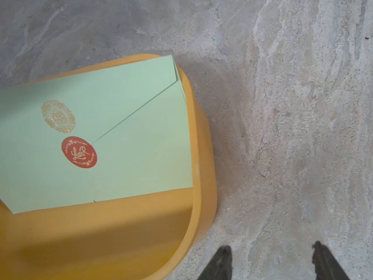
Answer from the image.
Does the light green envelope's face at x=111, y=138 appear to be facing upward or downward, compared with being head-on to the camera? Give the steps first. Normal (right, down, forward): [-0.31, 0.46, -0.83]
Result: Down.
